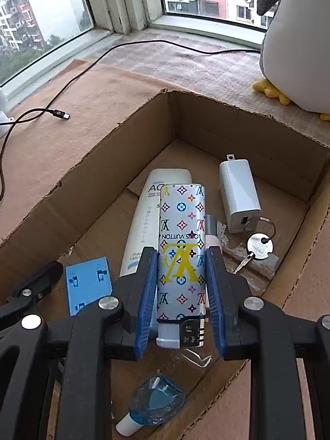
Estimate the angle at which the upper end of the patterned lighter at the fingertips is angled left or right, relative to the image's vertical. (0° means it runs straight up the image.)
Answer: Right by 2 degrees.
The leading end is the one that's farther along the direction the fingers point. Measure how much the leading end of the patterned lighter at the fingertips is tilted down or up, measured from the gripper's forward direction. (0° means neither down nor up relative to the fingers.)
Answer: Up by 53 degrees.
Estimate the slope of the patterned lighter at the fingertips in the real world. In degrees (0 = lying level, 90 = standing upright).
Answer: 11 degrees.
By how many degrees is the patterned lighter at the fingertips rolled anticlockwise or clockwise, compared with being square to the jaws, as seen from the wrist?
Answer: Clockwise by 2 degrees.
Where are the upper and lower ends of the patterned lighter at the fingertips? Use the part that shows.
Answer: (x=184, y=183) and (x=179, y=348)
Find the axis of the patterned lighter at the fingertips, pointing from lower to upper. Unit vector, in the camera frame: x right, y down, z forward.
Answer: (0.05, -0.96, 0.26)
